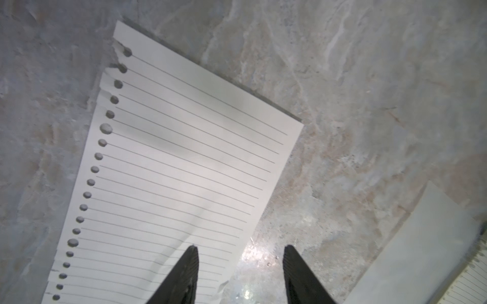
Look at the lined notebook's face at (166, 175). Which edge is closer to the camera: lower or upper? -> upper
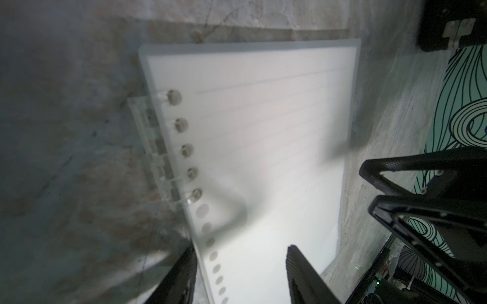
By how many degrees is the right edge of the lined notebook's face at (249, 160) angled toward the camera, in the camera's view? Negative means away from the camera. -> -36
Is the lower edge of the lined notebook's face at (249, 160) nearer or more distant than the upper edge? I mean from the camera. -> more distant
